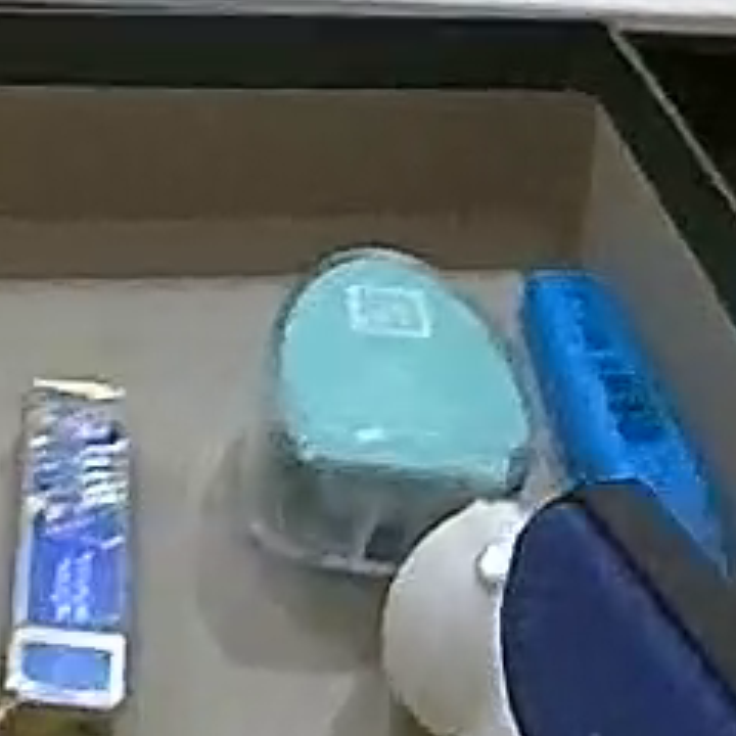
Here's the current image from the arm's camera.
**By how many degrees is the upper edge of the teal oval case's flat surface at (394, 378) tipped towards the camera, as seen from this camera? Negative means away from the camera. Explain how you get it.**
Normal (right, down, forward): x=0.23, y=-0.74, z=-0.63
Result: -50

